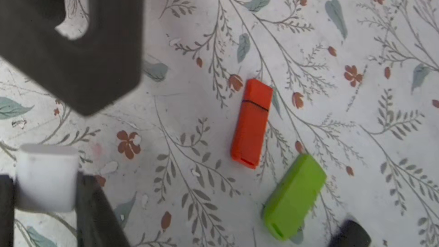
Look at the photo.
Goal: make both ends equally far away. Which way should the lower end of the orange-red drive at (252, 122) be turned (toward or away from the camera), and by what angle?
Turn it away from the camera by 14°.
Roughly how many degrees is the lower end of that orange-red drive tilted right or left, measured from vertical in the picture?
Left by 10°.
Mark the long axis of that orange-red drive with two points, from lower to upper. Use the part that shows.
(244, 166) and (259, 80)
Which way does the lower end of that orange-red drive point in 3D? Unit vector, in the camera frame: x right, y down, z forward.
[-0.25, 0.94, -0.21]
